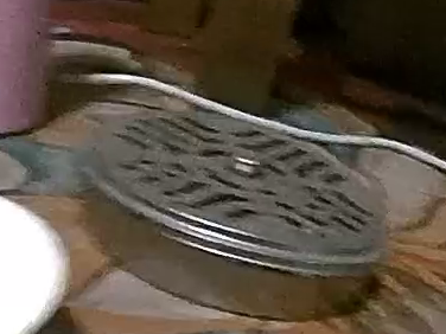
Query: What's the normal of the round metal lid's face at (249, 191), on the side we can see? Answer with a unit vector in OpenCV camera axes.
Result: x=0.26, y=-0.87, z=-0.41
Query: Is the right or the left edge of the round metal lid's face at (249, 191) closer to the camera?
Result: the left edge
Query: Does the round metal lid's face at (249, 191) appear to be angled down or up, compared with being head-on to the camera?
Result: up
